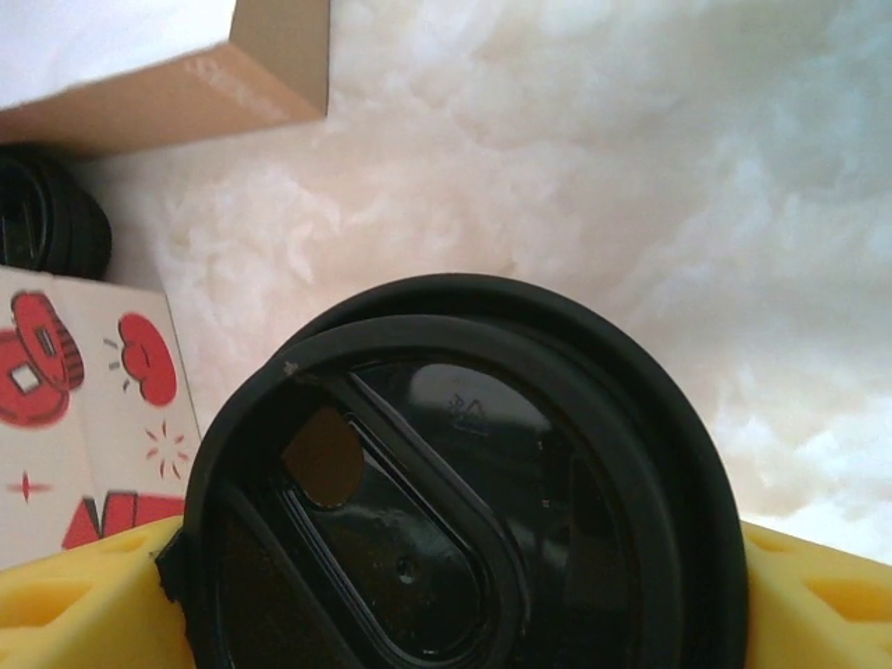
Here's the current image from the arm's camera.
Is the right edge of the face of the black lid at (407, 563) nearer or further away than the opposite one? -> Nearer
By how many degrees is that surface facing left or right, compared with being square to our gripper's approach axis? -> 24 deg left
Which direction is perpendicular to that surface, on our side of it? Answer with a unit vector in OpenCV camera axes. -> x=-0.35, y=-0.11, z=-0.93
